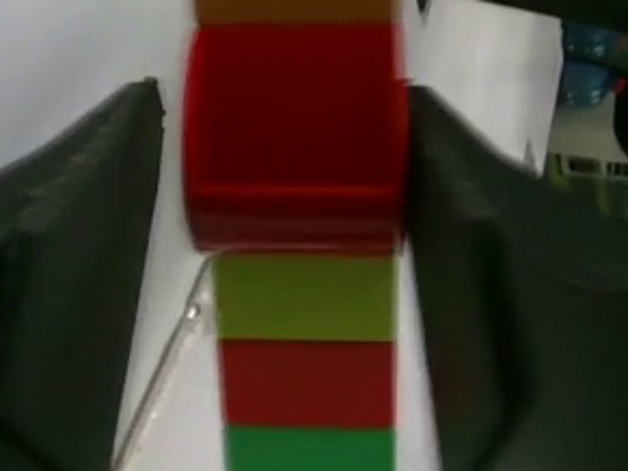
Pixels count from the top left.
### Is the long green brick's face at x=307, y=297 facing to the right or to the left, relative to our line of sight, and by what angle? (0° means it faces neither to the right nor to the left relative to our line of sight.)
to the left by 5°

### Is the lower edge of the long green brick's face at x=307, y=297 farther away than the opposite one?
yes

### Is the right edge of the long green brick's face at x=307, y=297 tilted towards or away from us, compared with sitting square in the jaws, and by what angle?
towards us by 4°

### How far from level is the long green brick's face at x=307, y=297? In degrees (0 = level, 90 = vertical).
69°

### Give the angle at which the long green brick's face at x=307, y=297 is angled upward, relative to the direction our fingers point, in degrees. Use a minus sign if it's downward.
34

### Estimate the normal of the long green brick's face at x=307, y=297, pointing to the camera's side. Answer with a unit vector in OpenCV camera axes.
(-0.06, 0.53, -0.85)

